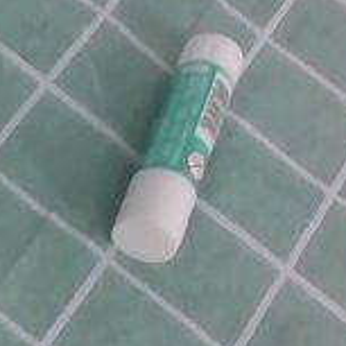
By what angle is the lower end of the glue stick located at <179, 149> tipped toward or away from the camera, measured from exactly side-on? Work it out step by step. Ends: lower <139, 259>; upper <221, 36>
Axis, upper to lower (right, down, forward): x=-0.24, y=0.71, z=-0.66
Result: Toward by 42 deg
